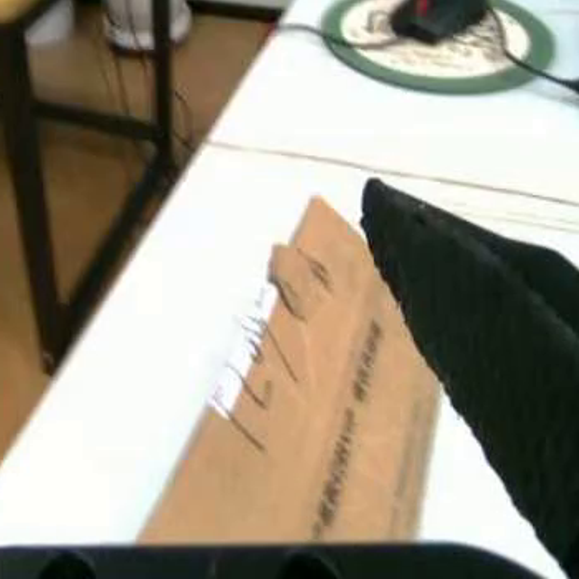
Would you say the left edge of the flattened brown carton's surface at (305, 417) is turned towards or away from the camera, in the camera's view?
Towards.

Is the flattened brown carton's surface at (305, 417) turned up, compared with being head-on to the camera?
Yes.

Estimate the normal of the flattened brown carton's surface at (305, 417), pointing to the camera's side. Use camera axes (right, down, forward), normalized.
x=0.62, y=-0.44, z=-0.65

